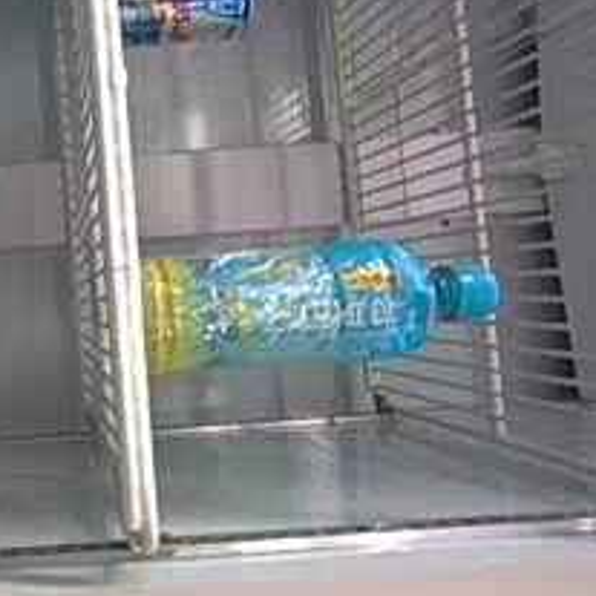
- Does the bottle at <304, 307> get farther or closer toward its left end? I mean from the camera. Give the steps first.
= Ends: left <143, 320>; right <500, 291>
Axis, right to left (right, down, forward): x=-0.91, y=0.08, z=-0.41
Result: Closer.
